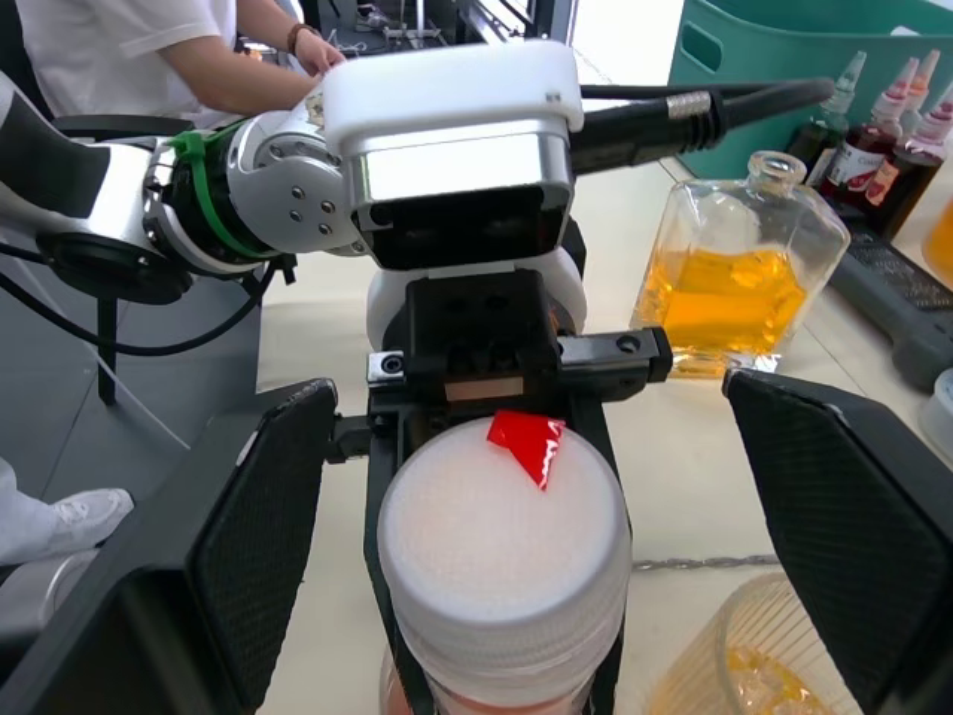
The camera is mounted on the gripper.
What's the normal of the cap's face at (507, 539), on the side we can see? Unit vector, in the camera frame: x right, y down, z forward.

x=-0.04, y=-0.67, z=-0.74

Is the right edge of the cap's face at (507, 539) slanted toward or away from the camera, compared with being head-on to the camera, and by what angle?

0 deg

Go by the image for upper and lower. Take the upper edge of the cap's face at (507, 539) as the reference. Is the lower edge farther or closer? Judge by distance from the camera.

closer

